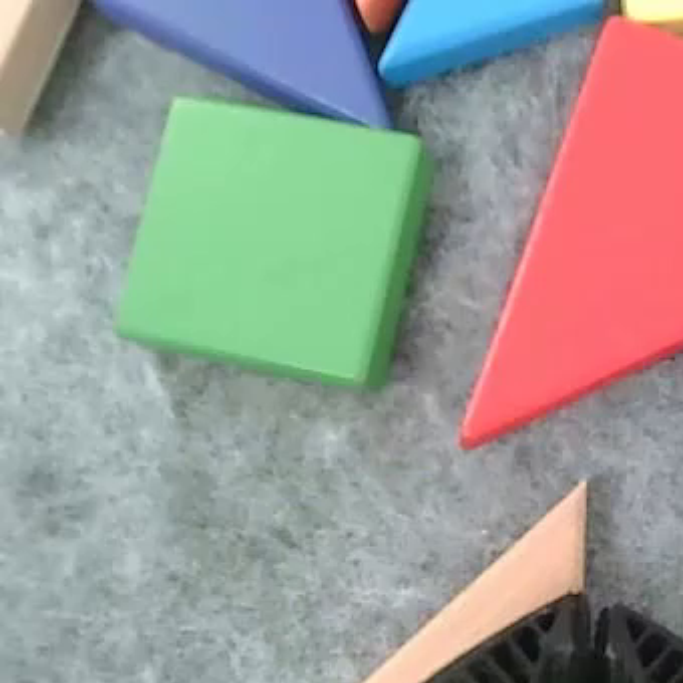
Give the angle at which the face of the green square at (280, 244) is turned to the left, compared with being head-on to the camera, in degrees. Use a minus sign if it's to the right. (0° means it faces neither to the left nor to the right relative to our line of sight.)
22
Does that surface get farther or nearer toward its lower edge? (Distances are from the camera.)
nearer
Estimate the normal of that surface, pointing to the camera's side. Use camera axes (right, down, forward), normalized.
(-0.31, -0.22, -0.92)
